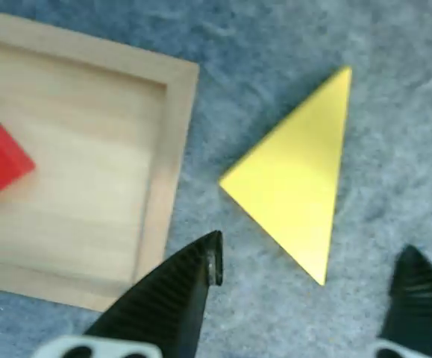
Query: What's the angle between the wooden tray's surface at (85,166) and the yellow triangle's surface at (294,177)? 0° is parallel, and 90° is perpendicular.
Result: 1 degree
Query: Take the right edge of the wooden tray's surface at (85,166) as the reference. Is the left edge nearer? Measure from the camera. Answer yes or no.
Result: No
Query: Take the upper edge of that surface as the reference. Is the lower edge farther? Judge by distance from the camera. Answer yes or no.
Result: Yes
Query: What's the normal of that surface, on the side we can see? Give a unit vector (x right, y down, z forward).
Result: [-0.08, 0.32, -0.95]
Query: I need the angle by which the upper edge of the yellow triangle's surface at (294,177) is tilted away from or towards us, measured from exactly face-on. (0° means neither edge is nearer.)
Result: 18 degrees towards us
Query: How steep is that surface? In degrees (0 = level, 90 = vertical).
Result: 1 degree
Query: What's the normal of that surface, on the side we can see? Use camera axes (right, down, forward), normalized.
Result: [-0.09, 0.31, -0.95]
